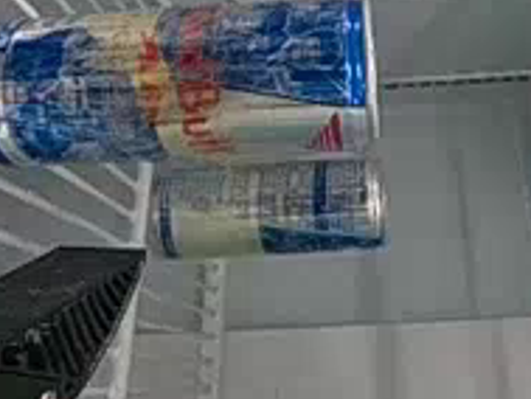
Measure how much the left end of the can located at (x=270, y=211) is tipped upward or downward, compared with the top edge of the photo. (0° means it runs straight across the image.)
down by 4 degrees
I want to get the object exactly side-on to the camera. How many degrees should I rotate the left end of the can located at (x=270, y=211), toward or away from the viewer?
turn it toward the viewer by 12 degrees
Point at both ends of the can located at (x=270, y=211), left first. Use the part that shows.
(x=149, y=220) and (x=383, y=203)
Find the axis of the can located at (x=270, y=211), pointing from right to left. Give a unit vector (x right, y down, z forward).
x=-0.98, y=0.06, z=0.20
